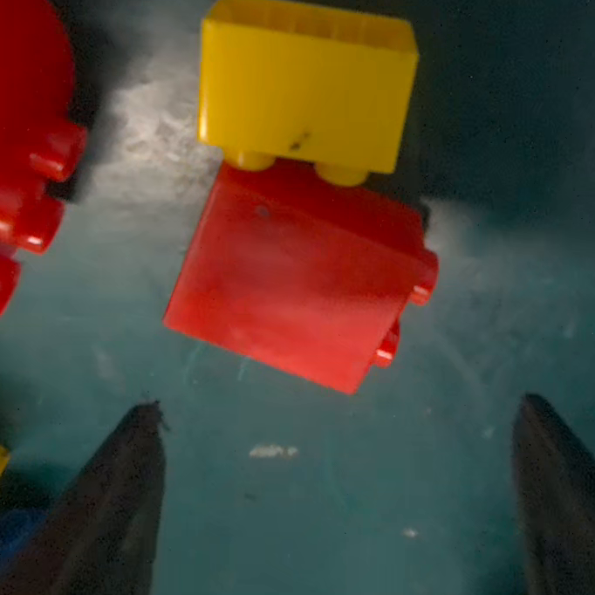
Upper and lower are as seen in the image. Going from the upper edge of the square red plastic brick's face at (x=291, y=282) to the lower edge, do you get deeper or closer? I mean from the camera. Deeper
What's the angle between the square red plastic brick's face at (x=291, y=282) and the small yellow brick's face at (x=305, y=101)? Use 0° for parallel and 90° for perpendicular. 1°
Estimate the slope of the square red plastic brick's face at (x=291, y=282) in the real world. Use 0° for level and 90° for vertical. 2°
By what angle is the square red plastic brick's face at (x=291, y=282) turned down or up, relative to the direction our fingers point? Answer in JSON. {"direction": "up", "degrees": 6}
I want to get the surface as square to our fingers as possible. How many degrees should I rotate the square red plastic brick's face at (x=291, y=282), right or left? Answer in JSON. {"turn": "right", "degrees": 3}
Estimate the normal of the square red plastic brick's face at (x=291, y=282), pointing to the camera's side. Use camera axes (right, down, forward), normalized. [-0.08, 0.62, -0.78]
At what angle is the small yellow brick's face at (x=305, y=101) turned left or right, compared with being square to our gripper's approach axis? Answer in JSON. {"direction": "left", "degrees": 3}
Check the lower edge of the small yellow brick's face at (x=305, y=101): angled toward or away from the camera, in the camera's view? Away
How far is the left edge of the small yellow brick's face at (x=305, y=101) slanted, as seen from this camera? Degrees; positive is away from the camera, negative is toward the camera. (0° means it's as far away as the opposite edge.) 4
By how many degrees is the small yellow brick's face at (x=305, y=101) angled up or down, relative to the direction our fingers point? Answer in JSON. {"direction": "up", "degrees": 5}
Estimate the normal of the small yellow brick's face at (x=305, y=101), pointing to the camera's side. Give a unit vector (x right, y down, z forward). [-0.07, 0.62, -0.78]
